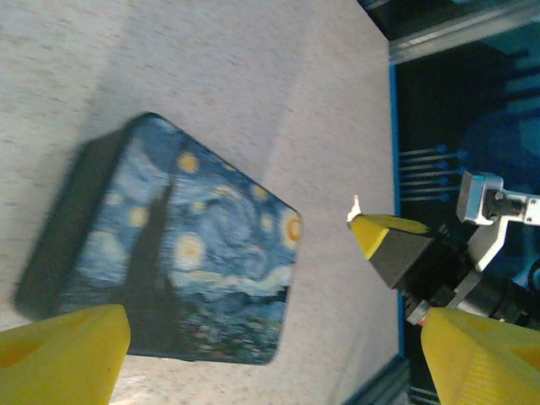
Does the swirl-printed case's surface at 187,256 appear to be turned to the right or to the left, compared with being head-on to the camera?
Right
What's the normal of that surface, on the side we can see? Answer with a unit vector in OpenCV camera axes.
x=0.78, y=-0.05, z=-0.63
